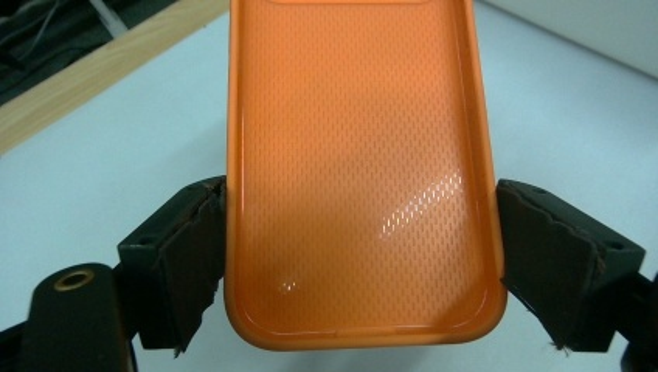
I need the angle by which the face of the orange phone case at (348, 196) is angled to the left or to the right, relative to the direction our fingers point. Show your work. Normal (right, down, forward): (0.01, -0.17, -0.98)
Fingers: (0.00, -0.30, 0.95)
Result: to the right by 1°
